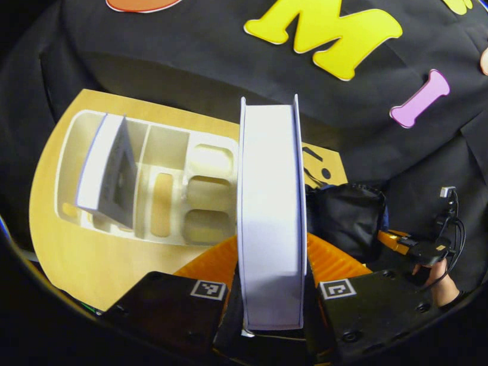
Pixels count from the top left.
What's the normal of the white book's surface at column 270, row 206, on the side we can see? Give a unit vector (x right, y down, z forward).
(-0.12, -0.17, -0.98)
